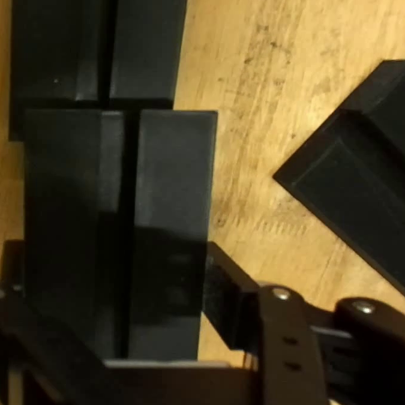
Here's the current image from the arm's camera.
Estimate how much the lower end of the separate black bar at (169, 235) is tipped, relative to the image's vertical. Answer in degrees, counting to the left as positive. 3
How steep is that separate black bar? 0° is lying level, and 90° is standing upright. 7°
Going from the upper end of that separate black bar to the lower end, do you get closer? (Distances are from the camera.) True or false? false
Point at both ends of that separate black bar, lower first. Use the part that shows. (162, 363) and (175, 110)
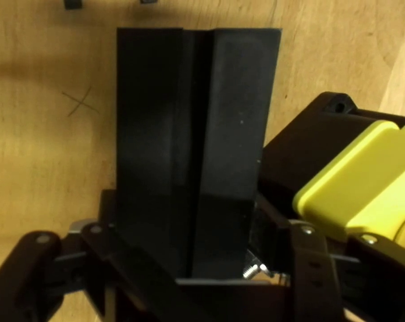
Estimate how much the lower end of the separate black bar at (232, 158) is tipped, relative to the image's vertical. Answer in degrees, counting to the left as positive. 6
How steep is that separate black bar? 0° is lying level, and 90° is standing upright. 3°
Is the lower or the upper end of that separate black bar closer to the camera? upper
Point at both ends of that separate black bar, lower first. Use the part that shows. (218, 282) and (246, 28)
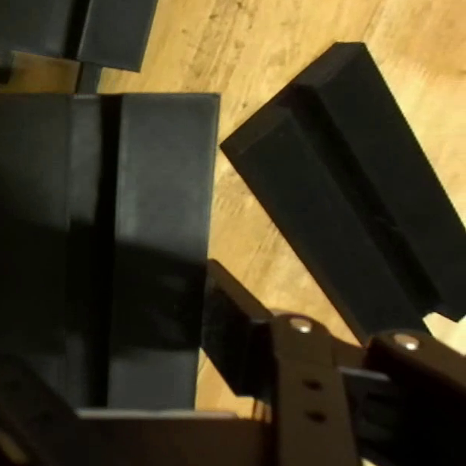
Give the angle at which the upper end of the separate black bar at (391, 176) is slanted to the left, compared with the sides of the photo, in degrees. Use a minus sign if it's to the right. 24
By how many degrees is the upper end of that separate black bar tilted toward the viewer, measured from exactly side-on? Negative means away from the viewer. 37
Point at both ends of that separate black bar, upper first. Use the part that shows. (332, 45) and (455, 320)
